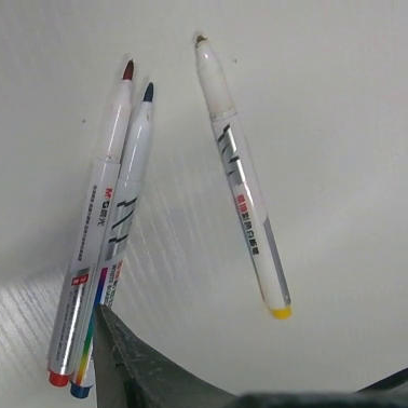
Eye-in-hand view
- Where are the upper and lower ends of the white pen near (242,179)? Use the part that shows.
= (198,35) and (284,318)
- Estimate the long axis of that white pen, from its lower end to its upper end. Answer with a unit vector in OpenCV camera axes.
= [-0.31, -0.89, -0.35]
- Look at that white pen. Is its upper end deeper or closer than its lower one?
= Closer.
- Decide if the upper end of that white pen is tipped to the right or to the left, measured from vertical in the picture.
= To the left.
